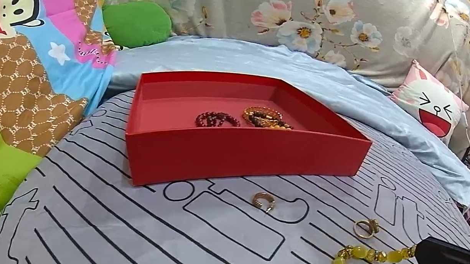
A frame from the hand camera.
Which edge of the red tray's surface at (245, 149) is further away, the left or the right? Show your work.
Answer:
Normal (right, down, forward): [0.28, 0.47, -0.84]
Result: Right
